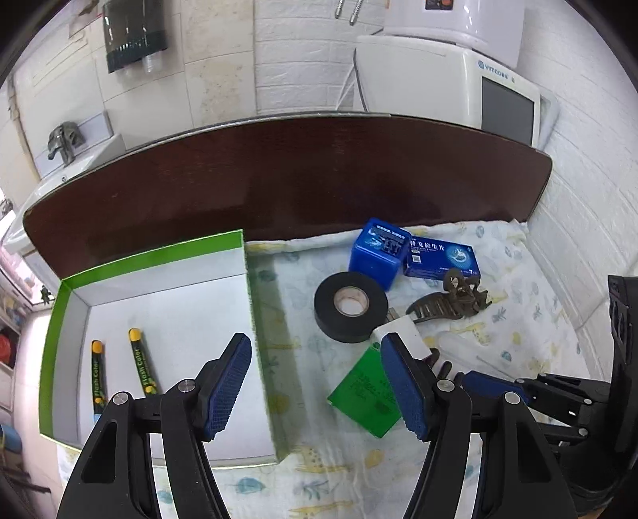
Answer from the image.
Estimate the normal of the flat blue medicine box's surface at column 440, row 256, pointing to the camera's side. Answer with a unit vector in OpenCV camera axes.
x=0.02, y=-0.62, z=-0.78

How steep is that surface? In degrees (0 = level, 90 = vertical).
2°

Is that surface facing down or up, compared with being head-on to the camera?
Up

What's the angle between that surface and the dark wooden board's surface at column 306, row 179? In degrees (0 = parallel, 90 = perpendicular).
86°

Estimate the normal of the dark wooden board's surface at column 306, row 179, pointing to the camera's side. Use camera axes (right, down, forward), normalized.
x=0.20, y=0.73, z=-0.65

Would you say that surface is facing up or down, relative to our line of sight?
Down

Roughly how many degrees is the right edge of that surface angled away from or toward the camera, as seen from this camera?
10° away from the camera

